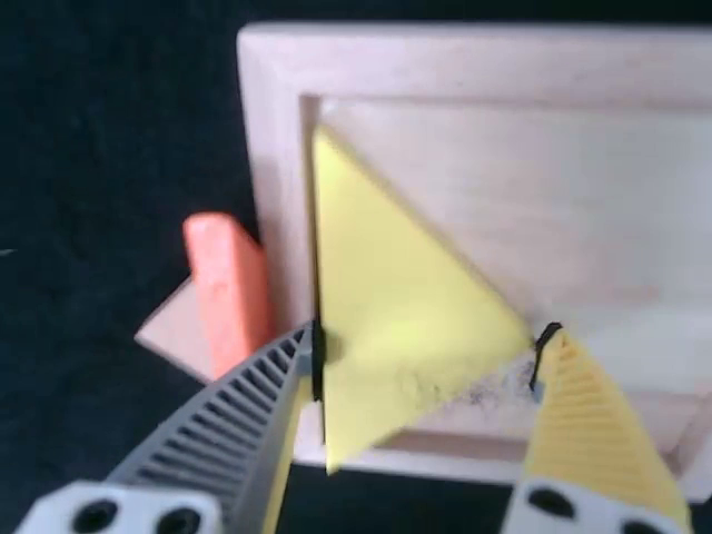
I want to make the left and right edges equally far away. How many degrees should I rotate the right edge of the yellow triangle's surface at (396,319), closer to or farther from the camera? 0°.
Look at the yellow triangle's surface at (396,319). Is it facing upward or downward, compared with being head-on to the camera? Down.
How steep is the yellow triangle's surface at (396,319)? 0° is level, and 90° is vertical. 3°.
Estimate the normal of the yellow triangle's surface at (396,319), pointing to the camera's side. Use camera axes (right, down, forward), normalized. [-0.06, 0.55, -0.83]
